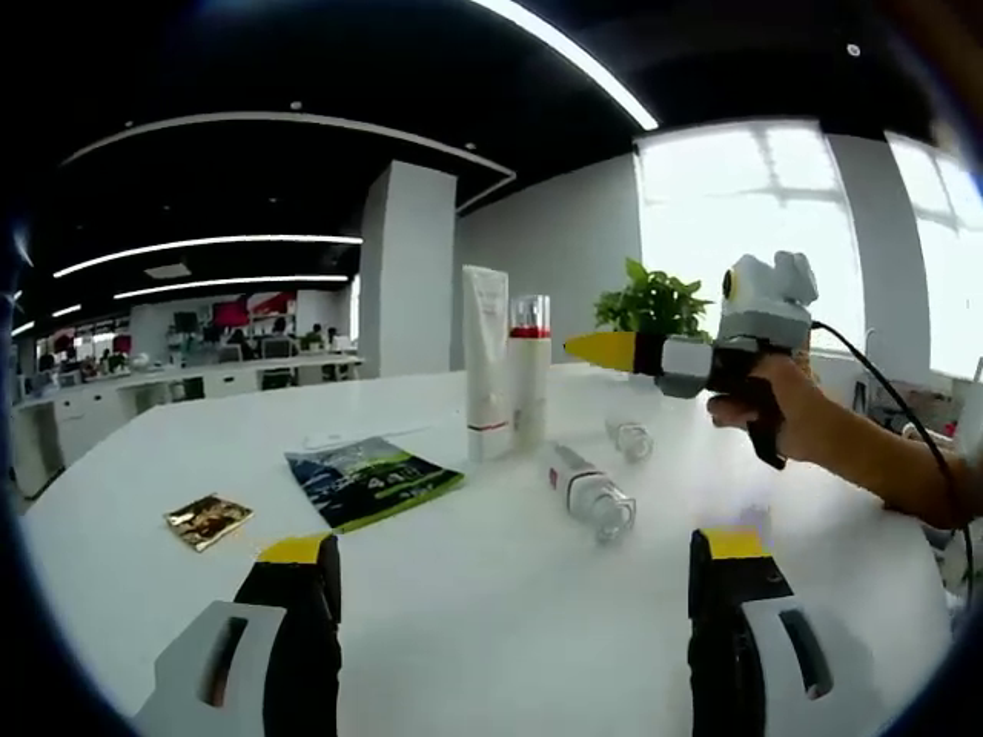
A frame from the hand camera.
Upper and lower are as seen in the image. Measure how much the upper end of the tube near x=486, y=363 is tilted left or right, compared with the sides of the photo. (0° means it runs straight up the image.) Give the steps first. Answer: Ends: upper x=481, y=265; lower x=491, y=461
Result: 3 deg left
